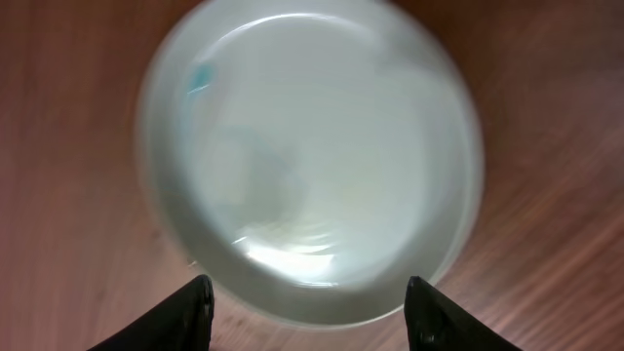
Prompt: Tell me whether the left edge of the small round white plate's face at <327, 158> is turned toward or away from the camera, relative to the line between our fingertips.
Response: away from the camera

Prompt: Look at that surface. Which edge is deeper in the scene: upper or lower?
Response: the lower edge

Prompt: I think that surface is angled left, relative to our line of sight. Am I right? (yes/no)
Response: yes

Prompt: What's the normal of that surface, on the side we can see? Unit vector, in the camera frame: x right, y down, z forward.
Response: [-0.30, 0.29, -0.91]

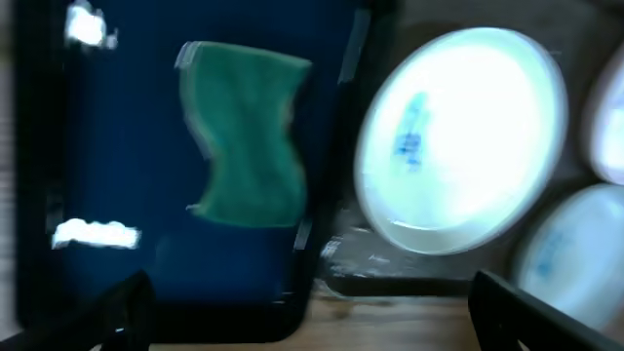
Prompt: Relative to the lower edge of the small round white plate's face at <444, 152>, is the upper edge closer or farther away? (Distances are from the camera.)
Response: closer

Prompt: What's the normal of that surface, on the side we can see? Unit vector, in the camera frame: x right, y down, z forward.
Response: [0.24, 0.35, -0.91]

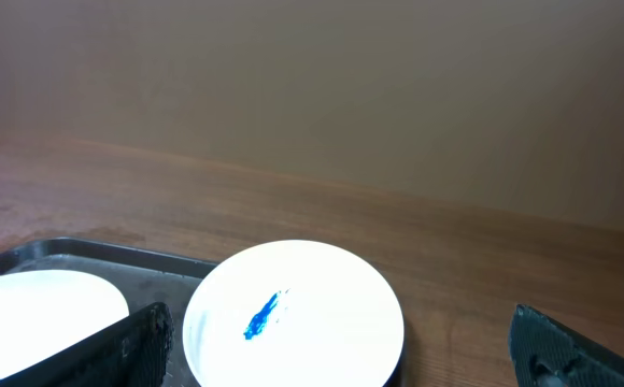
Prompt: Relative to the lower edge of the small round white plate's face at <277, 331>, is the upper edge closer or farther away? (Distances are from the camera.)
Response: farther away

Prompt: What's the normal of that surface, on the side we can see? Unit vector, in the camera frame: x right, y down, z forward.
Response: [0.14, -0.80, -0.59]

